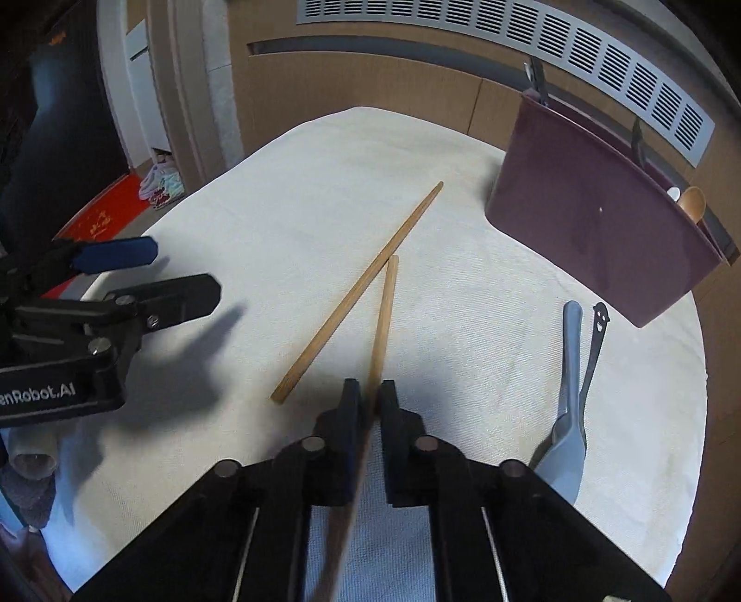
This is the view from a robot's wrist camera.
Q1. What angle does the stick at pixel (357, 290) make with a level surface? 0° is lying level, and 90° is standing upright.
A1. 1 deg

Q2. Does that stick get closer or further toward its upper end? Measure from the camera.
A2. further

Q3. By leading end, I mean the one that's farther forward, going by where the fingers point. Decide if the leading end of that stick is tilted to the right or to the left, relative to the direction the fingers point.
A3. right

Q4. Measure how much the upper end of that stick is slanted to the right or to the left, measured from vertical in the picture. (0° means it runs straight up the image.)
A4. right by 37 deg

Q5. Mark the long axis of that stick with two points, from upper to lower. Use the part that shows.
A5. (442, 182) and (275, 401)

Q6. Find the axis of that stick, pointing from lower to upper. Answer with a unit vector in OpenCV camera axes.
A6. (0.50, -0.70, 0.51)

